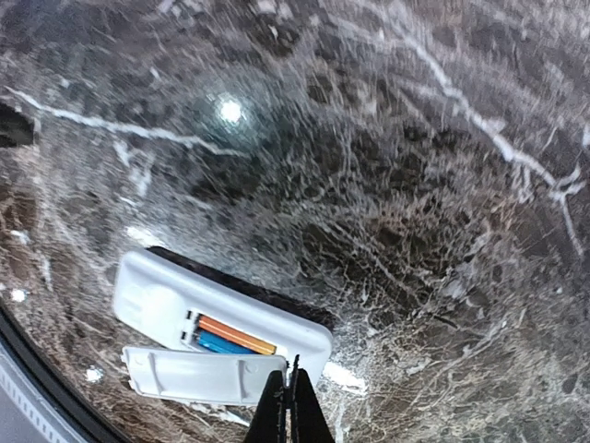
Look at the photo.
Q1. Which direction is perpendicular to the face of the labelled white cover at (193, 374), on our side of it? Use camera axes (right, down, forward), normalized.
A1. [0.05, 0.20, -0.98]

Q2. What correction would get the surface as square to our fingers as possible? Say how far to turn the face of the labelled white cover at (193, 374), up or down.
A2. turn it 14° down

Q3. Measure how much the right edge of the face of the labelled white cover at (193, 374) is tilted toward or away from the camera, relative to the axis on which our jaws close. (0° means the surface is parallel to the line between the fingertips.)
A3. 2° away

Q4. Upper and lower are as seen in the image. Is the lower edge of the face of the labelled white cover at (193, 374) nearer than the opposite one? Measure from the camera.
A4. no

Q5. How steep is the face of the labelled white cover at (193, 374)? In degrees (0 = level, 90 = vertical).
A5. 14°

